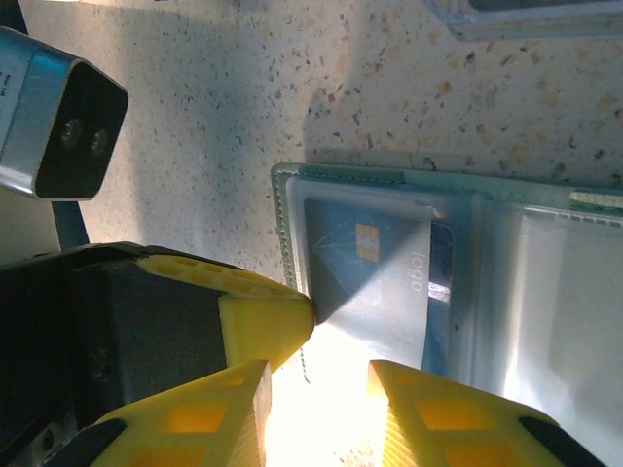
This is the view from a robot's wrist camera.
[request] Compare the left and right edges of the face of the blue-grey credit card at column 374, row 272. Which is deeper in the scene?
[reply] Left
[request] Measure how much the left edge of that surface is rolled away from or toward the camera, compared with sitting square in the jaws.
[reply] 47° away
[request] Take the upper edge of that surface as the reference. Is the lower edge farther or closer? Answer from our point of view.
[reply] Farther
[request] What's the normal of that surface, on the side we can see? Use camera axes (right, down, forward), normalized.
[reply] (-0.74, 0.28, -0.61)
